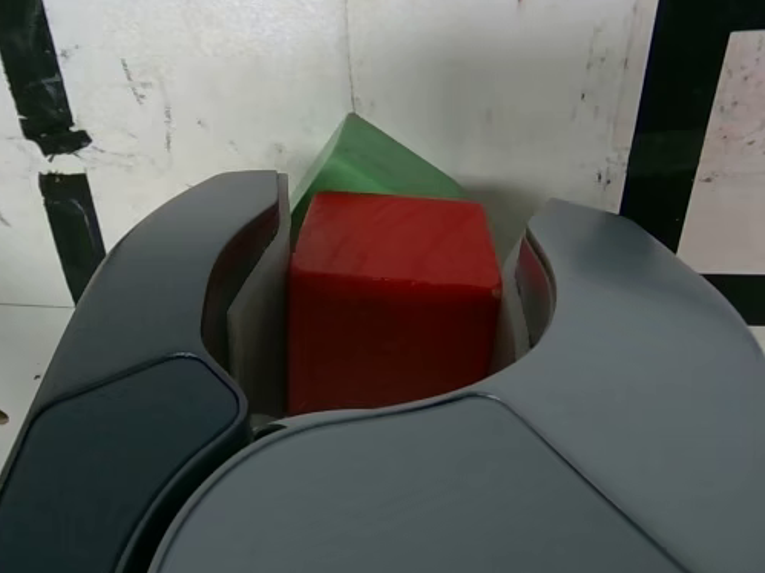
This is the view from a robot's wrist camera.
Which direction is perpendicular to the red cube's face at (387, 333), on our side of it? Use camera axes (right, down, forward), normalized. [-0.02, 0.45, -0.89]
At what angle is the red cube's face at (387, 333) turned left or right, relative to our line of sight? left by 1°
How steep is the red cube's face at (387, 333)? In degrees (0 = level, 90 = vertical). 4°
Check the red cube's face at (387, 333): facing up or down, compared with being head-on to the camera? down
